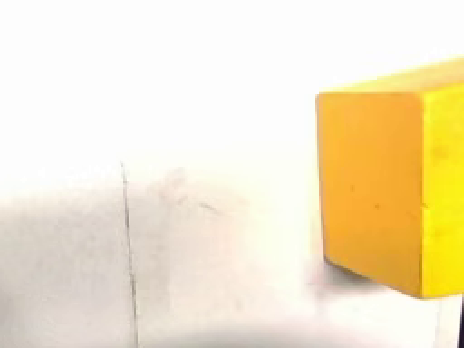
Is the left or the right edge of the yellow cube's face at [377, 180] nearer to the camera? The right edge
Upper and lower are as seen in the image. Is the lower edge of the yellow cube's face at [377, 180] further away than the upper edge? Yes
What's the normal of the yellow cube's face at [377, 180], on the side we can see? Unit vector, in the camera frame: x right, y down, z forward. x=-0.93, y=0.18, z=-0.31
